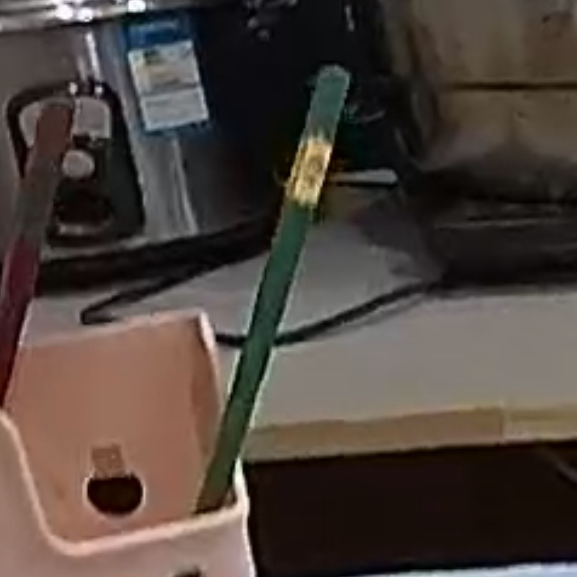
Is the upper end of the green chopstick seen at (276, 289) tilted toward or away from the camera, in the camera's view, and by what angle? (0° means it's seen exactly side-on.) 7 degrees away.
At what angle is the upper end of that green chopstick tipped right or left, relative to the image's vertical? 16 degrees right.
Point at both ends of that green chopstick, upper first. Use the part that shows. (339, 64) and (208, 516)
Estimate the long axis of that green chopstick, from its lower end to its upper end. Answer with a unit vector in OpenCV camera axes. (0.30, -0.95, 0.12)
